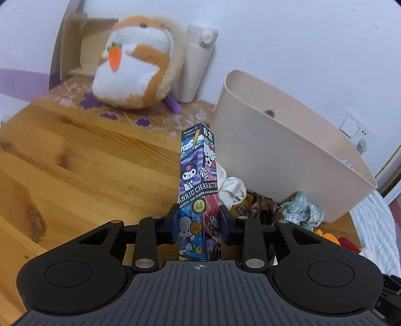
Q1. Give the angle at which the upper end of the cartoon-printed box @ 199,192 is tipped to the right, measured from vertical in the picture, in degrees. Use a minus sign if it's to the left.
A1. -1

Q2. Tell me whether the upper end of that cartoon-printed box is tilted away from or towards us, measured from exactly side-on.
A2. away from us

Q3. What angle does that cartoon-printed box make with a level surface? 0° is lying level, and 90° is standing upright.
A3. 17 deg

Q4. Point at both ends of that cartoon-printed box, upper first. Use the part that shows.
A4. 198,123 and 200,260

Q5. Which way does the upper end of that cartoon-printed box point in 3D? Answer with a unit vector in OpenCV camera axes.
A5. (-0.02, -0.87, 0.49)

